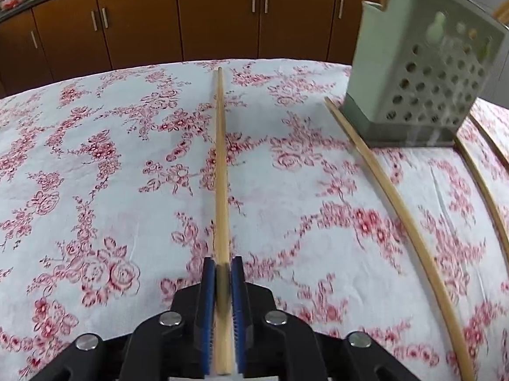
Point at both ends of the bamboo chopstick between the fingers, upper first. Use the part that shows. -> column 220, row 67 and column 224, row 374
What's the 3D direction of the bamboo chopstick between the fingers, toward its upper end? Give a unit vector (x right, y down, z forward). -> (-0.09, -0.77, 0.64)
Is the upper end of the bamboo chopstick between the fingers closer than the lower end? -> No
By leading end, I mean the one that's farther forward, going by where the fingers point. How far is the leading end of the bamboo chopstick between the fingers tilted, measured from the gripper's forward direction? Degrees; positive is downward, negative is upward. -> -36
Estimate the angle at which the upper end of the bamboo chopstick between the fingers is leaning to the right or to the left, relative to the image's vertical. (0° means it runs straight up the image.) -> Left by 1 deg
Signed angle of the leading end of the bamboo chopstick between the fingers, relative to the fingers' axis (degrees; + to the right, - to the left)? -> -1
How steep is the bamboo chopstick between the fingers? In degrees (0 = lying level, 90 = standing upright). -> 0 deg
